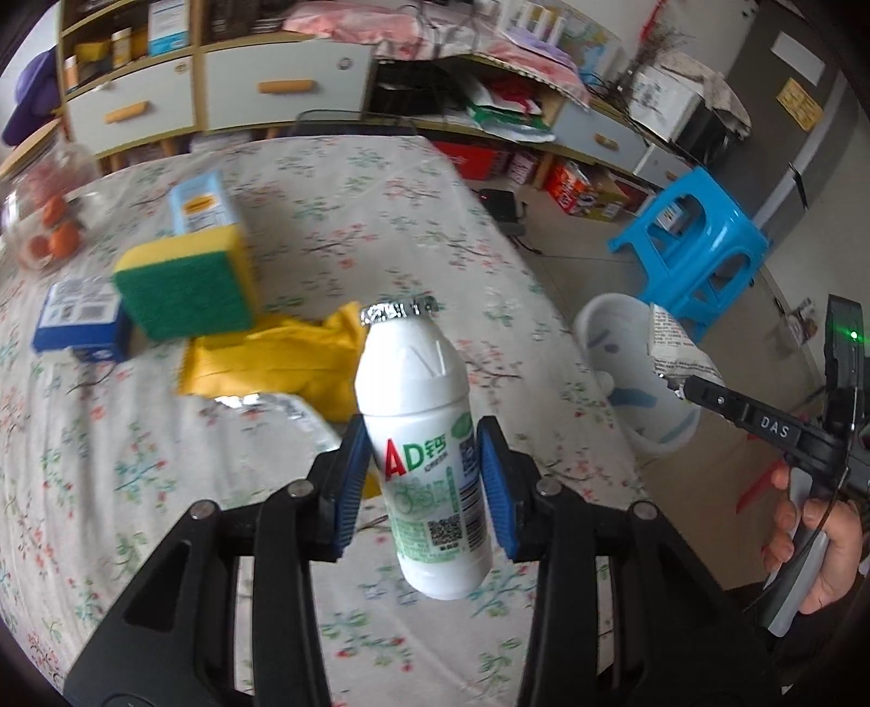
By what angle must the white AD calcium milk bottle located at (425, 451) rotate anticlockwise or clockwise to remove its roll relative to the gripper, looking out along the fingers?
Turn it 11° clockwise
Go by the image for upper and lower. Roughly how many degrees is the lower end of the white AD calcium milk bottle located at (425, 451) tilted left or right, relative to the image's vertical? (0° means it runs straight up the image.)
10° right
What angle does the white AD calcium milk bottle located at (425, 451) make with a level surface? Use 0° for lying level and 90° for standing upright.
21°
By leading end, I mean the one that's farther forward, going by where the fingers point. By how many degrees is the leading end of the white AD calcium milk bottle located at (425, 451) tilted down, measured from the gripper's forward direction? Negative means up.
-67
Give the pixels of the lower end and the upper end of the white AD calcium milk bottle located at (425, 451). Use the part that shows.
(452, 600) and (399, 299)
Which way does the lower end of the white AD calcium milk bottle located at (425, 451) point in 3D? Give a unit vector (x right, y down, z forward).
[0.17, 0.98, -0.09]
